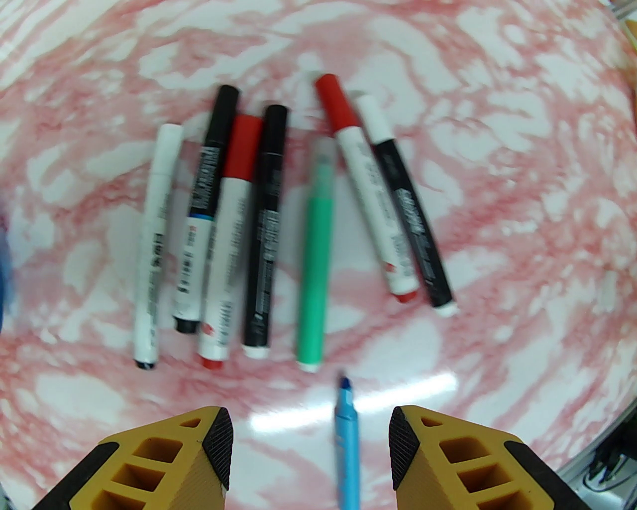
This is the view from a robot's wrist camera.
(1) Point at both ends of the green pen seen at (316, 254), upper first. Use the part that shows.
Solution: (324, 137) and (308, 372)
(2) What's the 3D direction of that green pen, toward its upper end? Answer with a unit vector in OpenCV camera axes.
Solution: x=0.07, y=-1.00, z=0.04
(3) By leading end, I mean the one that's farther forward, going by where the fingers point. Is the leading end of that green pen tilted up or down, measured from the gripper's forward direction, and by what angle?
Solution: Up by 61 degrees.
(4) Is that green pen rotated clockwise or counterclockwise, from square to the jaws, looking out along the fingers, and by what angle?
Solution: Clockwise by 5 degrees.
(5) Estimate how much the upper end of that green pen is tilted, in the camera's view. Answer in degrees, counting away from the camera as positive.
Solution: 2
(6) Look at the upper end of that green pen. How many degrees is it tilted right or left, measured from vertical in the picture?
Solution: Right by 4 degrees.
